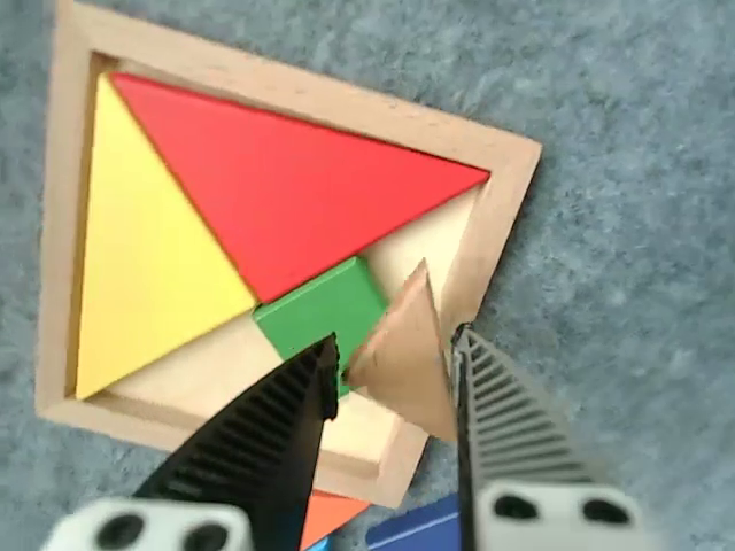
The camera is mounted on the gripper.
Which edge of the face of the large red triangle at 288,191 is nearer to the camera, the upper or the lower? Upper.
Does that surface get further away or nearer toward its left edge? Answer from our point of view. Further away.
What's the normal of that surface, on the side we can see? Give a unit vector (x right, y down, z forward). [-0.07, 0.33, -0.94]
